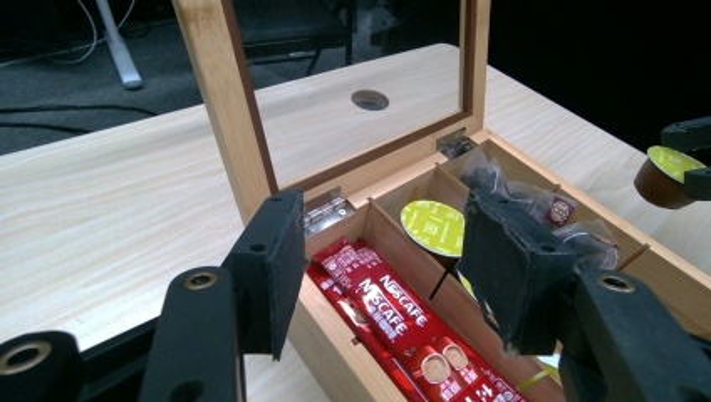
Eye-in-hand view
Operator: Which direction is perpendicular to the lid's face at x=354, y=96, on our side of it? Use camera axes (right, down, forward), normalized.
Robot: [0.62, 0.22, -0.75]
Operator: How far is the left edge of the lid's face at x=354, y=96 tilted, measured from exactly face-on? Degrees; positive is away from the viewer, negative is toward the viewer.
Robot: -38
